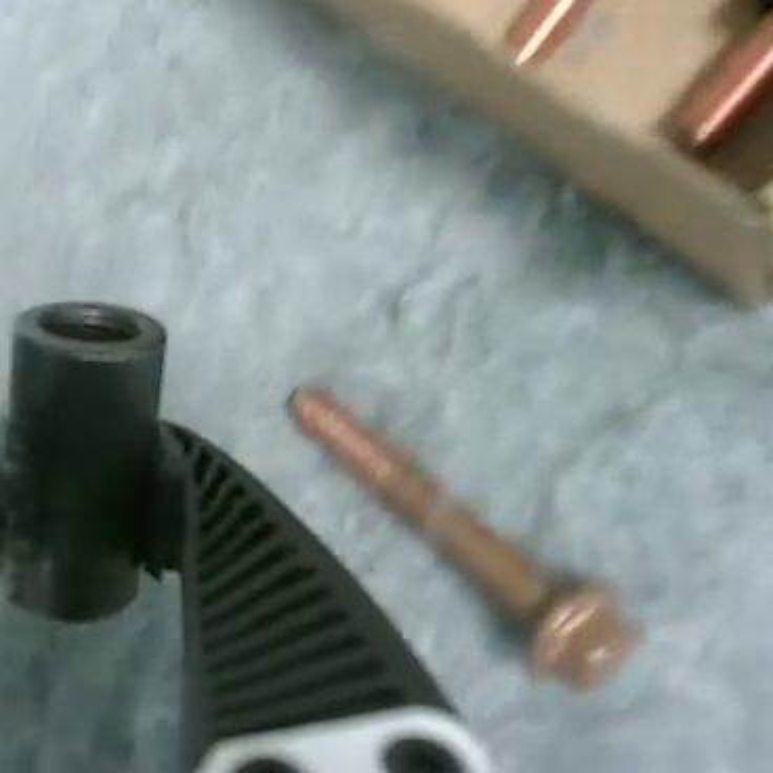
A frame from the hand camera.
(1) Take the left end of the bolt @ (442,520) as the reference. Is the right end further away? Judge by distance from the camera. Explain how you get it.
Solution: Ends: right (616,668); left (294,393)
Axis, left to right (right, down, forward): (0.72, 0.57, -0.40)
Result: No
